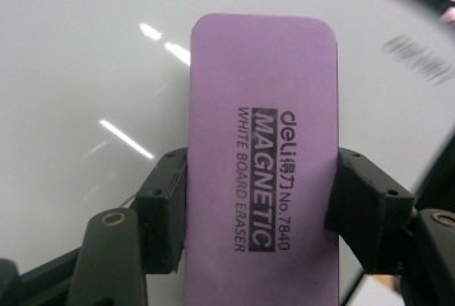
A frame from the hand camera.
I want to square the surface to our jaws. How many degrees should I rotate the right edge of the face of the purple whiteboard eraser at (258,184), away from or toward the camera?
Turn it toward the camera by 2°.
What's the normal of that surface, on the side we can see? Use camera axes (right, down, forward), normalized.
[0.02, -0.03, -1.00]
